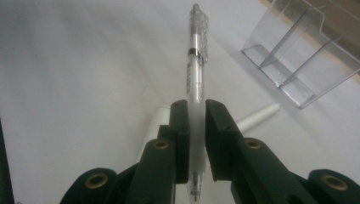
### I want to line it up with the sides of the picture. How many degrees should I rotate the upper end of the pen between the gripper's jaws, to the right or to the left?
0°

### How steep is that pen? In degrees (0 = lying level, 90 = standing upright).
11°

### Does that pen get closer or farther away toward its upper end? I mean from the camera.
Farther away

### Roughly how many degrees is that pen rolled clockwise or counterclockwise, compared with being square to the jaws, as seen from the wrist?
3° CW

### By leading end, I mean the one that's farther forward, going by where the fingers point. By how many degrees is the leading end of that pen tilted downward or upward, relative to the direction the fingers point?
48° up

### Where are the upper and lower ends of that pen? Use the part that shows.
(196, 3) and (196, 203)

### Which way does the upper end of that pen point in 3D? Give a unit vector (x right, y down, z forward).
x=0.04, y=-0.91, z=0.41

